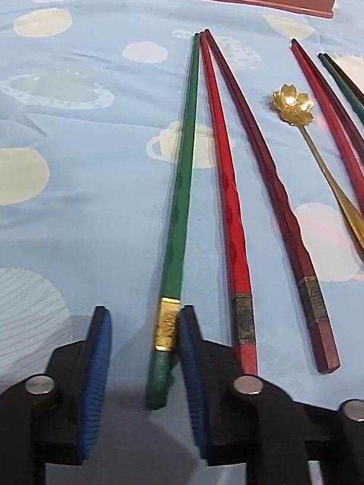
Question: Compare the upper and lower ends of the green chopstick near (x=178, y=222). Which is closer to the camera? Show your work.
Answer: Ends: upper (x=196, y=33); lower (x=154, y=409)
Axis, lower to upper (right, down, forward): [0.09, -0.86, 0.50]
Result: the lower end

